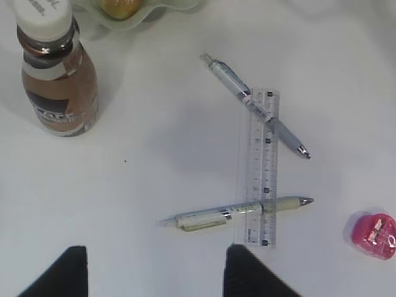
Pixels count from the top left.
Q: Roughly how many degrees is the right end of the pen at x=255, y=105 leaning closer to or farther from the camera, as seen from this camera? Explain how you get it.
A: Ends: right x=309, y=158; left x=203, y=53
Axis, left to right (right, down, forward): x=0.69, y=0.72, z=-0.06
Result: Closer to the camera by 2 deg
